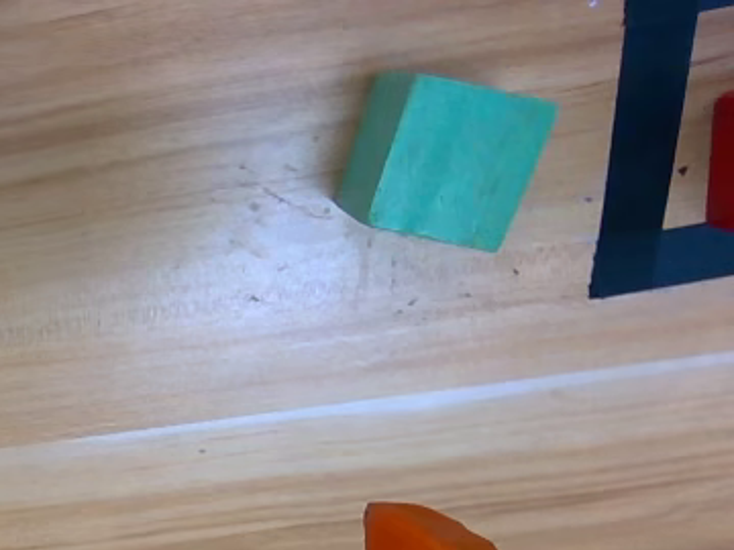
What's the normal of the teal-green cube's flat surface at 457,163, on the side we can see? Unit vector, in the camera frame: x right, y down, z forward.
[0.26, 0.22, -0.94]
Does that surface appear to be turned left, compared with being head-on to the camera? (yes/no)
no
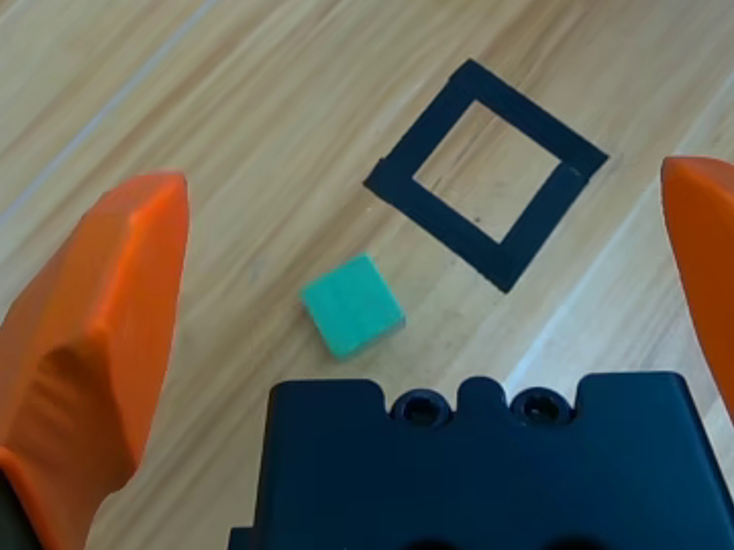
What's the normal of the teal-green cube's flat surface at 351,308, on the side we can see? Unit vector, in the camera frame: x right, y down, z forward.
[-0.09, -0.18, -0.98]
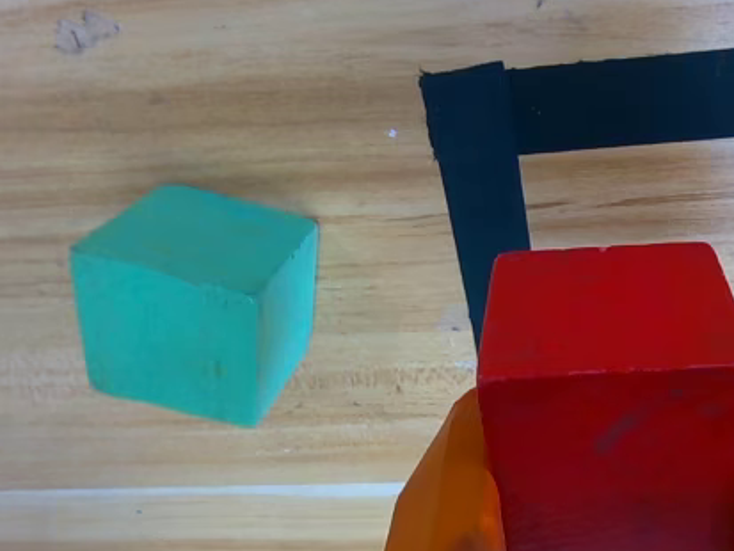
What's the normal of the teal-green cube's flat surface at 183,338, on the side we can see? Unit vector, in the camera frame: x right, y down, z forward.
[-0.29, 0.45, -0.84]
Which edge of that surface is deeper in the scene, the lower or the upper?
lower
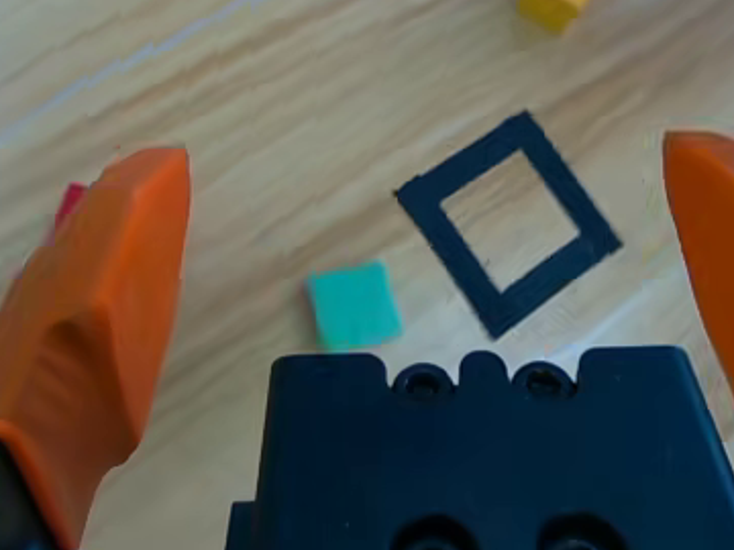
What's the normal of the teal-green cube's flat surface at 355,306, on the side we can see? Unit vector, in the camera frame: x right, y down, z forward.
[0.07, -0.17, -0.98]
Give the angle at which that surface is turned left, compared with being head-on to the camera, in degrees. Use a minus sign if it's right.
-3
